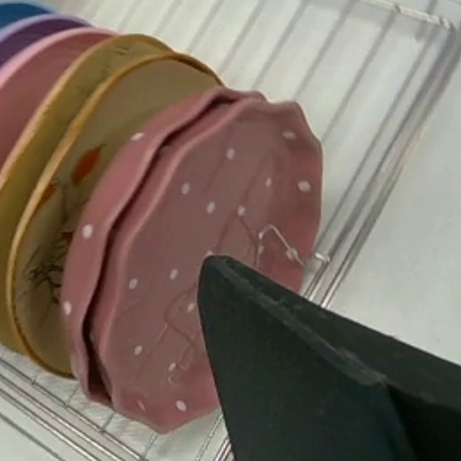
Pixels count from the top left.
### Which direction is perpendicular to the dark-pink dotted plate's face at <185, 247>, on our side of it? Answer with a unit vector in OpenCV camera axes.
x=0.83, y=0.34, z=-0.44

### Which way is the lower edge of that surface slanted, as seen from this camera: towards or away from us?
away from us

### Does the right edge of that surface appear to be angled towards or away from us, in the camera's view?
away from us

